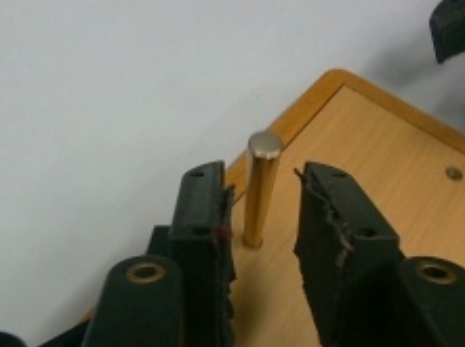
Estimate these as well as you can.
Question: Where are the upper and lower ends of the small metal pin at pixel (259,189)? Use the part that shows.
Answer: (268,131) and (251,247)

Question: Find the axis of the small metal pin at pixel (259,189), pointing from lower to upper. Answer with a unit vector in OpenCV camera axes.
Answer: (0.04, -0.63, -0.77)

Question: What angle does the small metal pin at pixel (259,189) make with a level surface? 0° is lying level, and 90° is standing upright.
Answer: 85°.

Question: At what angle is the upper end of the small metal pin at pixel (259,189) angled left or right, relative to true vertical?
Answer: 5° left.

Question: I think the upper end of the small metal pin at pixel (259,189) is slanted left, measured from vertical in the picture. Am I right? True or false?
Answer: False.

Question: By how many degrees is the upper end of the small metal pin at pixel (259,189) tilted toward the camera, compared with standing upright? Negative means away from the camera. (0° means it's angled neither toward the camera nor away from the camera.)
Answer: -2

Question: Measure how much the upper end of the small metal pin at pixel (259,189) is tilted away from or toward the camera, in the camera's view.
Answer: 54° toward.

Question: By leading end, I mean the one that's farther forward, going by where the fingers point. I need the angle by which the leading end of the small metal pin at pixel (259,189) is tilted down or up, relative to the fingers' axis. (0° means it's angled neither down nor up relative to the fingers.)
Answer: 55° down.

